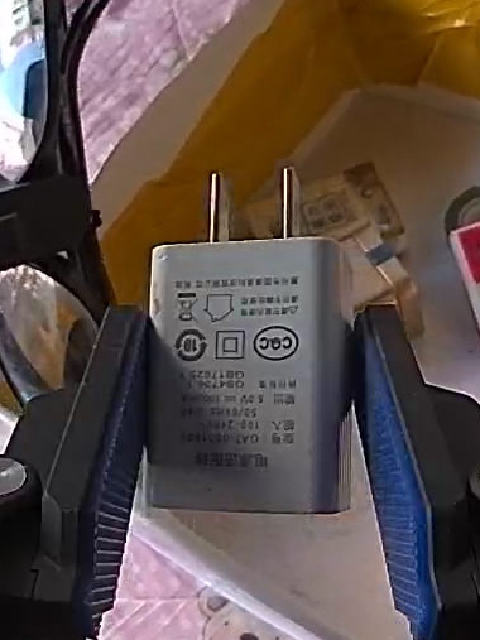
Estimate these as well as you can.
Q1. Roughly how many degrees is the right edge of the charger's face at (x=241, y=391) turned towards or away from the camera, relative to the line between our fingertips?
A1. towards the camera by 15°

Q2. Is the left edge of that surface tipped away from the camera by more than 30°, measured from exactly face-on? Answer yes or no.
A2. no

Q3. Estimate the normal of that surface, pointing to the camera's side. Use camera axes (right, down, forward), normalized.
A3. (-0.26, -0.16, -0.95)

